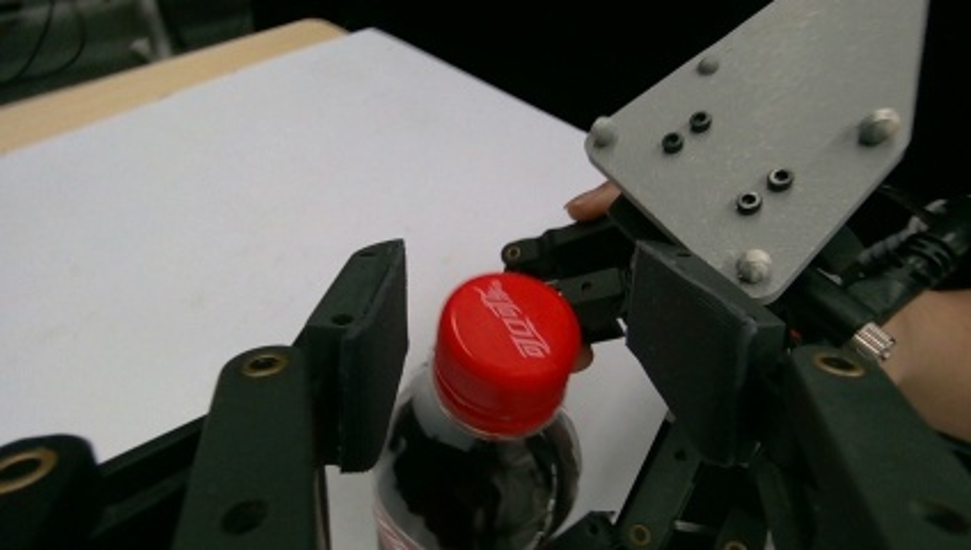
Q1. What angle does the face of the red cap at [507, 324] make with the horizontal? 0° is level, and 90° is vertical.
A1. 6°.

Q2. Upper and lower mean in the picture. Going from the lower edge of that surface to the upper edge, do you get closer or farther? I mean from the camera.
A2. Farther.

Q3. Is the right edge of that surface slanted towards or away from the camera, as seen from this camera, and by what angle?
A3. 8° away.

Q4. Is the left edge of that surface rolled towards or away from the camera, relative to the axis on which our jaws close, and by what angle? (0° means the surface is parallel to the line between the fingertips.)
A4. 4° towards.

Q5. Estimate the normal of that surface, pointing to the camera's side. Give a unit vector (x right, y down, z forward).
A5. x=0.08, y=-0.63, z=-0.77

